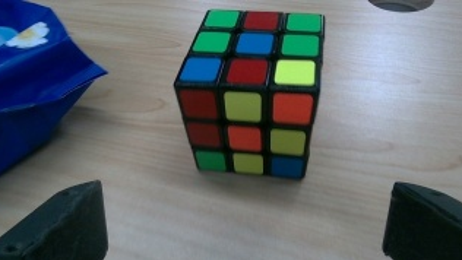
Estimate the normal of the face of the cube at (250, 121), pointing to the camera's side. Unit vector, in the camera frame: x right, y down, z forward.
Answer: x=-0.16, y=0.72, z=-0.68
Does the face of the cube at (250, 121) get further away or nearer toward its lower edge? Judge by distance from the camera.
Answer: Further away
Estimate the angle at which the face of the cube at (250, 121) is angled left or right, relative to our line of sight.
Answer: 9° left
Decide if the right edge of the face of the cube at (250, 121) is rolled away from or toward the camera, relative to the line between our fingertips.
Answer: Toward the camera
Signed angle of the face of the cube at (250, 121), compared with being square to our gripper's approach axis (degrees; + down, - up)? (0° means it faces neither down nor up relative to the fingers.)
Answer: 37
